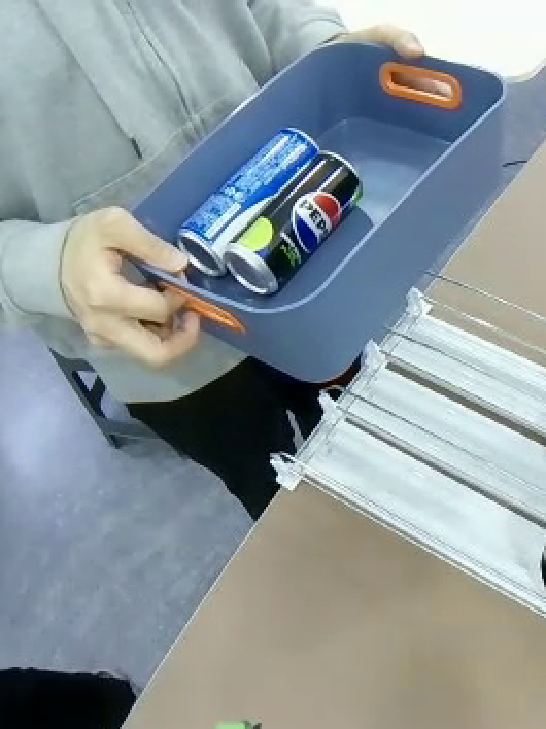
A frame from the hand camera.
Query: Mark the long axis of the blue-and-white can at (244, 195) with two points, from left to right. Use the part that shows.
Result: (184, 257) and (306, 135)
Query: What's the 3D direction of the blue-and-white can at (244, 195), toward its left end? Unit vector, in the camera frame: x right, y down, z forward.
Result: (-0.62, 0.74, -0.26)
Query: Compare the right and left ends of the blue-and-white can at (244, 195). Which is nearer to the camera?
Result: the left end
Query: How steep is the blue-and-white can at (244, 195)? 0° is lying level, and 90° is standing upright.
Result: 1°
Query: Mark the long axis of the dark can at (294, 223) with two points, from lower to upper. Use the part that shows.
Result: (240, 282) and (349, 165)
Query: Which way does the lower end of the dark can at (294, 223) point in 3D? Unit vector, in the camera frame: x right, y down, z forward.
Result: (-0.58, 0.74, -0.33)
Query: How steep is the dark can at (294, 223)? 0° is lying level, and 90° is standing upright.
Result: 2°
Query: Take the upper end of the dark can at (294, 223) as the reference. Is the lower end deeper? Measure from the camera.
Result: nope
